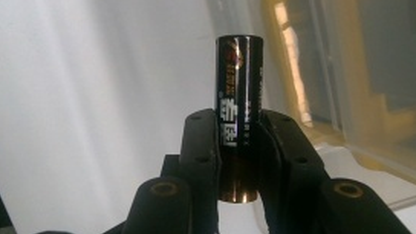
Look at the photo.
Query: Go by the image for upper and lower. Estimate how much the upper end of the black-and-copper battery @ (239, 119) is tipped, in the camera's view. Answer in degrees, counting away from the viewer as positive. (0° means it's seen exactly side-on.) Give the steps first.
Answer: Ends: upper (241, 35); lower (236, 202)
Axis, lower to upper (right, down, forward): [0.01, -0.99, -0.11]
Result: -7
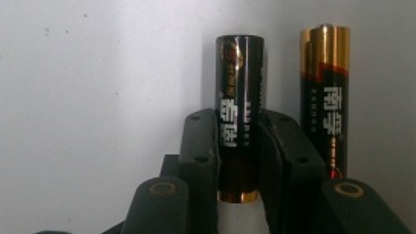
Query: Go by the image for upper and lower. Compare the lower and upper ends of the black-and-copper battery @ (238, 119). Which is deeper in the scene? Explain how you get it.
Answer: Ends: upper (239, 35); lower (238, 202)
Axis, lower to upper (right, down, forward): [-0.01, -0.98, -0.21]
Result: lower
